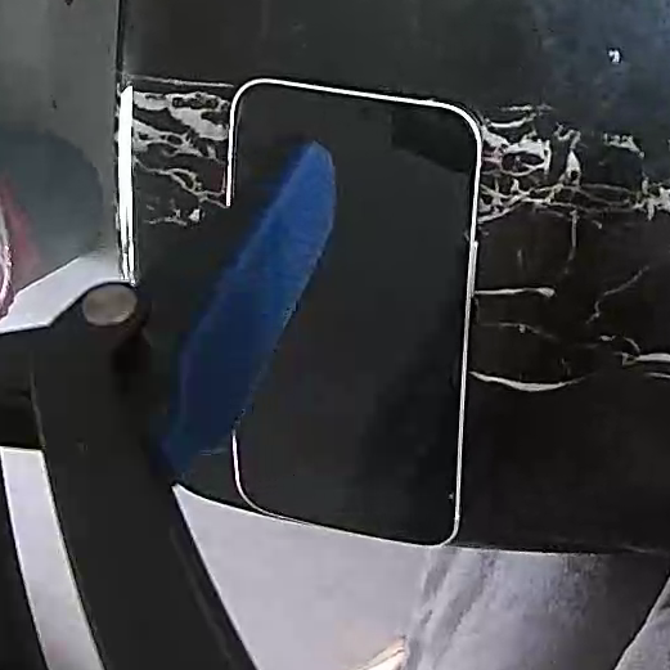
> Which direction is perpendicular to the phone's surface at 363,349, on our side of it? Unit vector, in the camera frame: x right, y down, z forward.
[-0.27, 0.40, -0.88]
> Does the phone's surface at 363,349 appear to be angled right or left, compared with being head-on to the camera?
Left
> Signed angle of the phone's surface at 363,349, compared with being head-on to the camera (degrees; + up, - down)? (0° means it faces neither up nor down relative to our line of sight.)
-26
